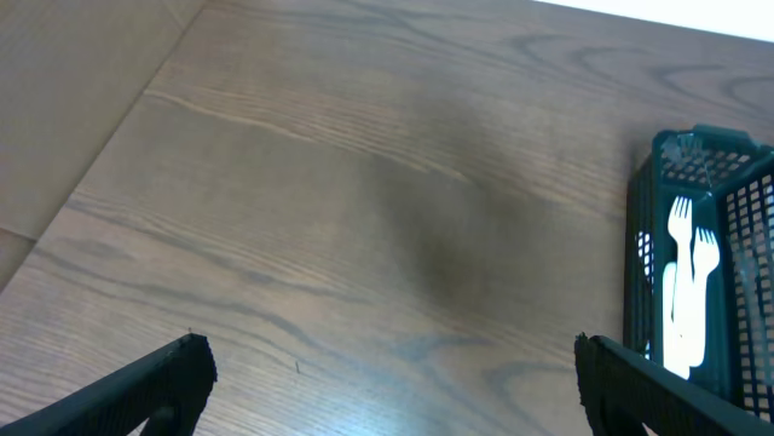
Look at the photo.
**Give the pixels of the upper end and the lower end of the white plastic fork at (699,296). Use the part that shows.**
(709,228) and (689,365)

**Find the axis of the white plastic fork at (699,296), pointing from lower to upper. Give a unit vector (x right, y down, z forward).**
(0.38, -0.87, 0.31)

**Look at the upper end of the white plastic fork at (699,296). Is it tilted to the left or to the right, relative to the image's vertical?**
right

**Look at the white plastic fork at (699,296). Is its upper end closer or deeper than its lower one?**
deeper

